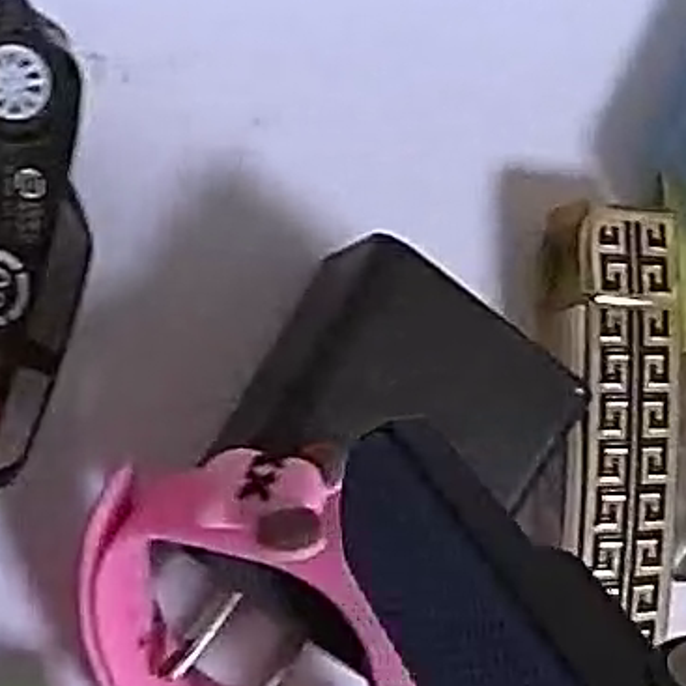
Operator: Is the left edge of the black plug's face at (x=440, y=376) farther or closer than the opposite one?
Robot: closer
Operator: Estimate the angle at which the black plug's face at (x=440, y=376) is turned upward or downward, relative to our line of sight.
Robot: 2 degrees up
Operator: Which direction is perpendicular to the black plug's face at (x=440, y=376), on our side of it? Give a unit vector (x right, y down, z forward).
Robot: [0.29, -0.07, -0.96]
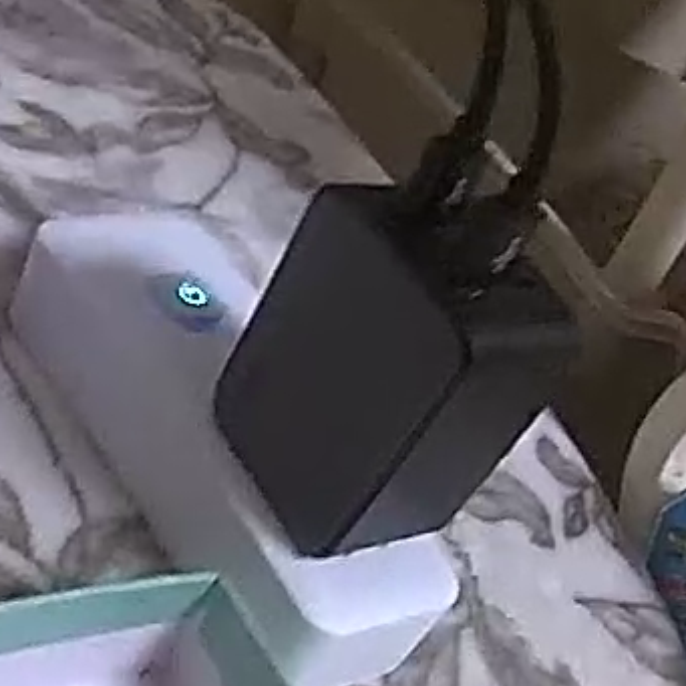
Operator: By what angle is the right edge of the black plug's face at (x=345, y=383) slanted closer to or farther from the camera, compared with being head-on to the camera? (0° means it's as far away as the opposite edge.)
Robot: 43 degrees closer
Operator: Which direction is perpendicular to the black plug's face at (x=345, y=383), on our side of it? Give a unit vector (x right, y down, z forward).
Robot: [-0.68, 0.14, -0.72]
